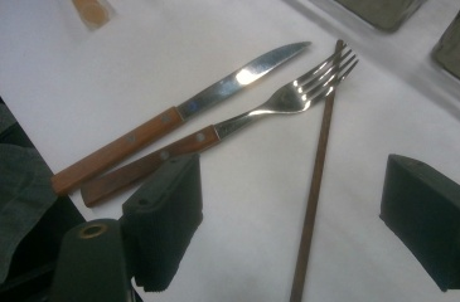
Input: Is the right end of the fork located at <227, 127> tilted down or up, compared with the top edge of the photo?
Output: up
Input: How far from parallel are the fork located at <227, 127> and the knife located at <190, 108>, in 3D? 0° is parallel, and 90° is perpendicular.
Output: 7 degrees
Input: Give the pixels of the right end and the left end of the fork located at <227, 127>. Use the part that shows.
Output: <360, 65> and <80, 196>
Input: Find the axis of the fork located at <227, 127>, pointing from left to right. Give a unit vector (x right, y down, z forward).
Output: (0.90, -0.43, -0.02)
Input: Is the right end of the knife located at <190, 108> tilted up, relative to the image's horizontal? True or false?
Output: true
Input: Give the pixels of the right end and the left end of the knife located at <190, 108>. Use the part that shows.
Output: <308, 39> and <53, 188>
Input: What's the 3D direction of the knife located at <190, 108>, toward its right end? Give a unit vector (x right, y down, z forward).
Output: (0.85, -0.53, 0.01)
